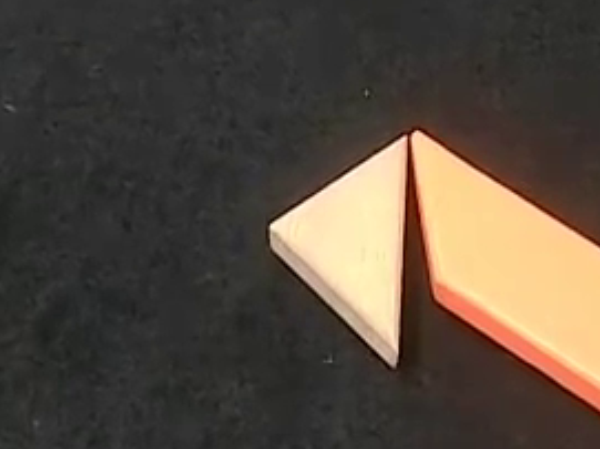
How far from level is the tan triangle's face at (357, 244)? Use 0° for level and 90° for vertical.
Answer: 3°
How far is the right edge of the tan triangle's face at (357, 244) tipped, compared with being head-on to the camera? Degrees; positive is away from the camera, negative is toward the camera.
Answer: -6
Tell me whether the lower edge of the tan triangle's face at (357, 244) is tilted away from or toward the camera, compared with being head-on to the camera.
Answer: toward the camera
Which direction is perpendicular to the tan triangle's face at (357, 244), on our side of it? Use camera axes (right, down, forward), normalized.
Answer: (-0.13, -0.56, -0.82)
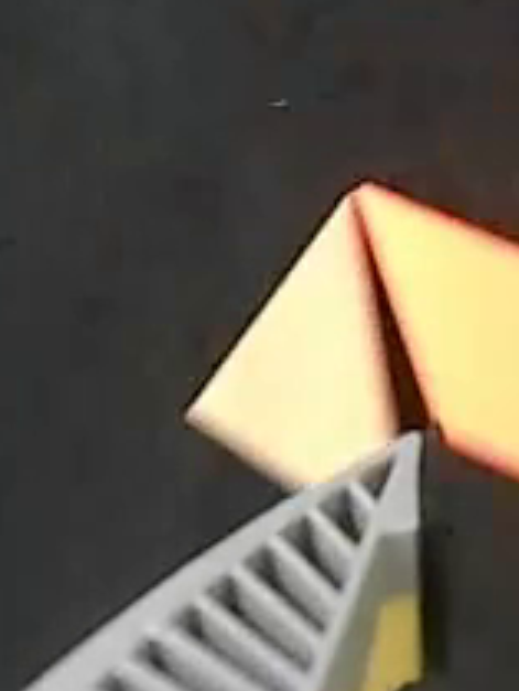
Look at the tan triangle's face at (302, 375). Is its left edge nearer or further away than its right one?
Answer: further away
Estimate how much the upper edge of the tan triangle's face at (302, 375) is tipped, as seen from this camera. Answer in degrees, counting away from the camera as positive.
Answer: 7
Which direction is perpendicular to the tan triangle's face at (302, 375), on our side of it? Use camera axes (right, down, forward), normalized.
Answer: (-0.30, -0.14, -0.94)
